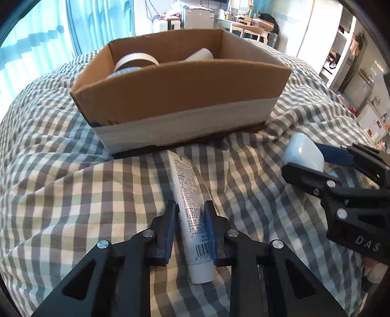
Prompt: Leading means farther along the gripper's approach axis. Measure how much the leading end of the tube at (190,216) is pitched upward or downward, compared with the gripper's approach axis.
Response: up by 41 degrees

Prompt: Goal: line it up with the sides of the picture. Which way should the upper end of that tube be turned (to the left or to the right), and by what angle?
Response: turn it right by 10 degrees

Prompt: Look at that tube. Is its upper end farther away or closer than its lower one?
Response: farther away

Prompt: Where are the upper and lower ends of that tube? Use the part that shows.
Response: (178,149) and (203,283)

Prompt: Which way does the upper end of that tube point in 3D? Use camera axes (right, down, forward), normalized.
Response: (-0.19, -0.79, 0.58)

